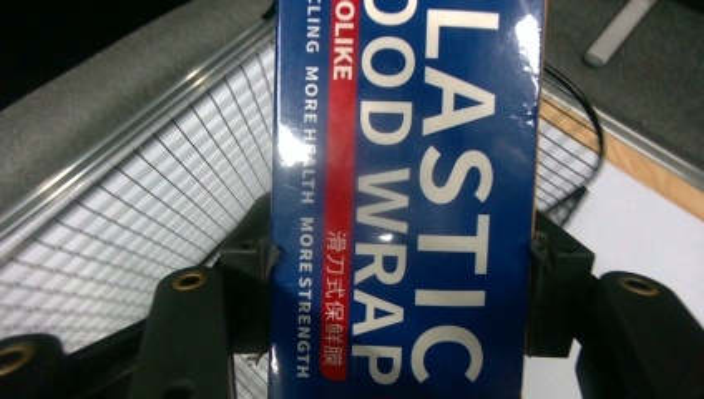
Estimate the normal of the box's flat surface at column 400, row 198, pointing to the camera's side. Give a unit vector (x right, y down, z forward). (0.01, 0.11, -0.99)
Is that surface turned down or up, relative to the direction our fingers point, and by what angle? 12° up
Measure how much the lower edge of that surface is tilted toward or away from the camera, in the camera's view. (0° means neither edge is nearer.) 6° away from the camera
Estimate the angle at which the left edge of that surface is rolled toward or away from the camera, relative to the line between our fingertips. 0°
